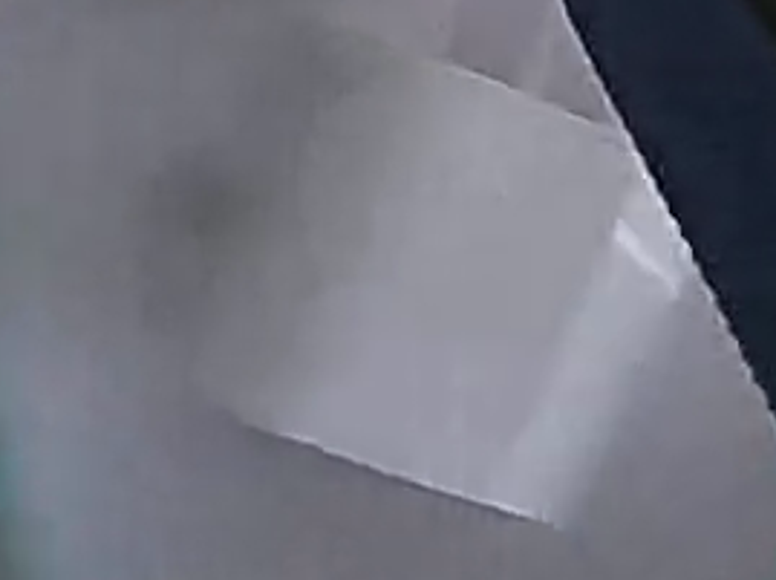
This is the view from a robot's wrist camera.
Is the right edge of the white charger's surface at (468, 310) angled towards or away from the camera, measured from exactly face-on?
away
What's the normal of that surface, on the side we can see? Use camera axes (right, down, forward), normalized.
x=0.34, y=0.21, z=-0.92
